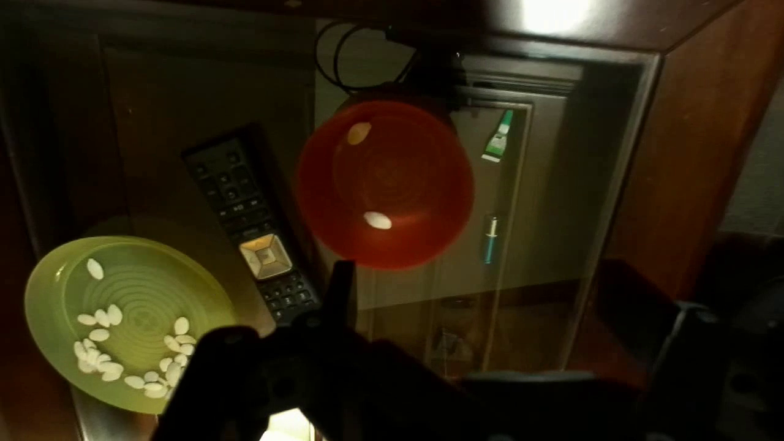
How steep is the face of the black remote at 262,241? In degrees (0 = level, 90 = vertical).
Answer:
4°
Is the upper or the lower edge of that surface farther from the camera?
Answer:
Lower
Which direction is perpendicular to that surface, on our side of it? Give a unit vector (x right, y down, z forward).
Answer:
(-0.01, 0.39, -0.92)
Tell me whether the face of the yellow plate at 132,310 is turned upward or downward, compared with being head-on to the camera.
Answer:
Down
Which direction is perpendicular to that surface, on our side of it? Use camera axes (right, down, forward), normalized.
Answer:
(-0.04, 0.39, -0.92)
